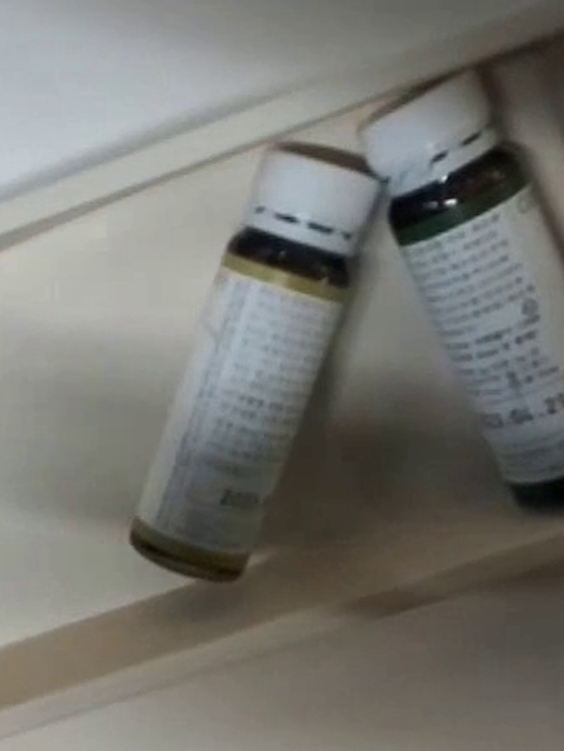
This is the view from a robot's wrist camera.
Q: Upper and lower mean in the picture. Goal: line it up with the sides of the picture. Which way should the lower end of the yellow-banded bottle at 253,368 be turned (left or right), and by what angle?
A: turn it right by 21 degrees
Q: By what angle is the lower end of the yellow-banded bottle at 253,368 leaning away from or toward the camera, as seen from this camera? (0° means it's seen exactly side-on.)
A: away from the camera by 7 degrees
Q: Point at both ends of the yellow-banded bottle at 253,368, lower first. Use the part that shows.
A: 176,572 and 336,148
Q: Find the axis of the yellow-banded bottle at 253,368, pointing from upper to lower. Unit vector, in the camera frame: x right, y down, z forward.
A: [-0.34, 0.93, 0.11]
